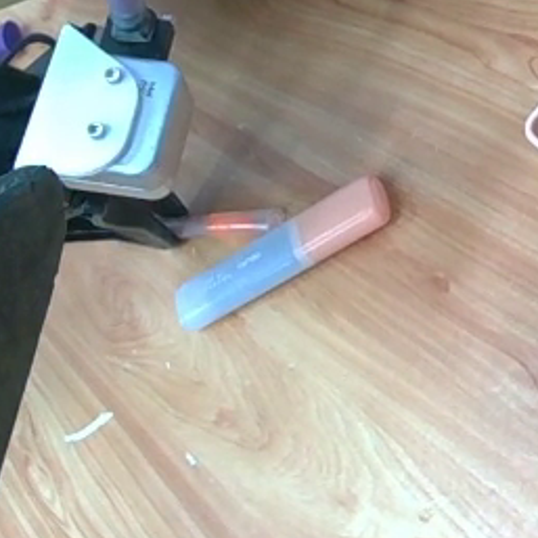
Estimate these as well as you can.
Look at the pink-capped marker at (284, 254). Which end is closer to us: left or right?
The right end
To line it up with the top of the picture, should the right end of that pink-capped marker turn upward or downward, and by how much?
Turn it 31 degrees downward
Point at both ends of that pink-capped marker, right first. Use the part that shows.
(387, 192) and (177, 317)
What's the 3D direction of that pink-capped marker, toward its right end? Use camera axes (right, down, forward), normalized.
(0.74, -0.43, -0.52)
